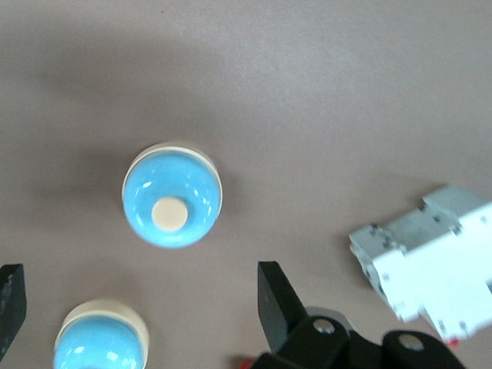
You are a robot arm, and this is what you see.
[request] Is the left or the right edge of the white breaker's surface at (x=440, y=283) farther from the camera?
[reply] Right.
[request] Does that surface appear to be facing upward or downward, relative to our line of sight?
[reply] Down.
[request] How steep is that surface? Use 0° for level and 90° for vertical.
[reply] 1 degree.
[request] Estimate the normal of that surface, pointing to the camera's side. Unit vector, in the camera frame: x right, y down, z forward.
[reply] (0.13, 0.32, -0.94)
